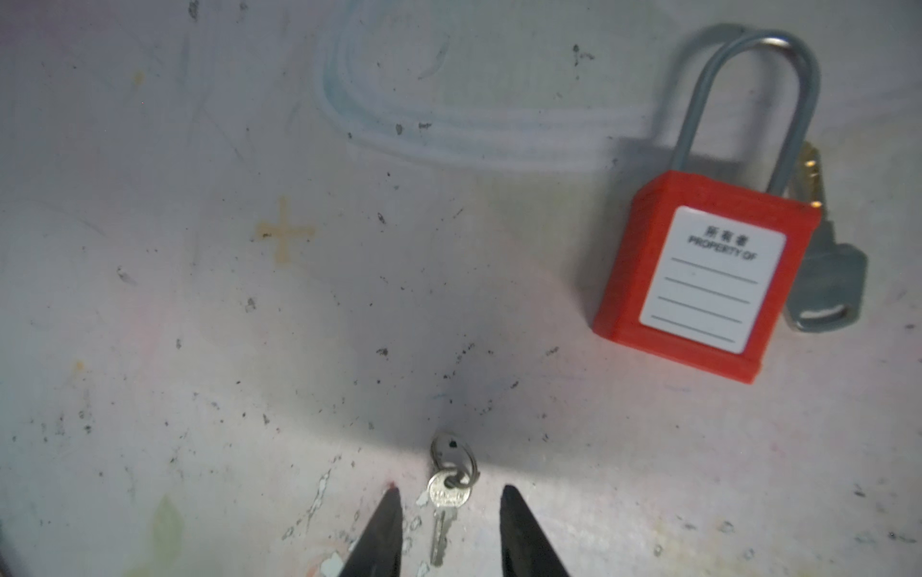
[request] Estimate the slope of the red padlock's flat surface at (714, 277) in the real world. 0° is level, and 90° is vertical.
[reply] 1°
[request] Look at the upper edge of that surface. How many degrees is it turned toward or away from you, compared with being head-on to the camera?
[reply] 0°
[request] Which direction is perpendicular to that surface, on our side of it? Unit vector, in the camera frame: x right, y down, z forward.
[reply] x=-0.10, y=0.01, z=-1.00
